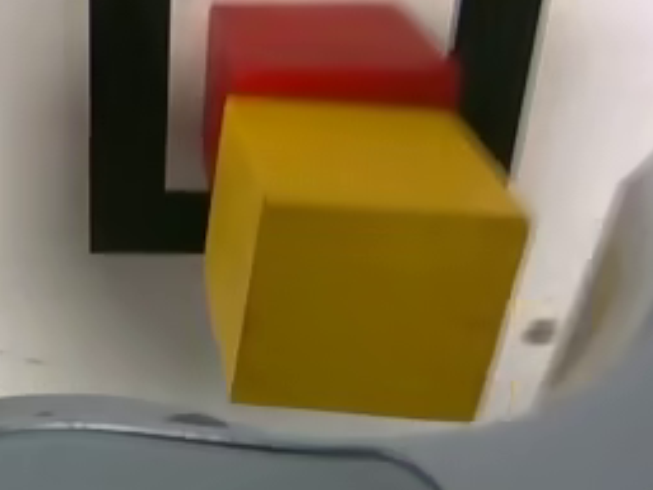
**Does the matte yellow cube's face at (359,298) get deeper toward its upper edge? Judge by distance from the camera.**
Nope

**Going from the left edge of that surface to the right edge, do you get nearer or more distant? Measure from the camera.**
More distant

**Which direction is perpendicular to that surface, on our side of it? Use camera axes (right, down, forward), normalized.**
[0.18, 0.51, -0.84]

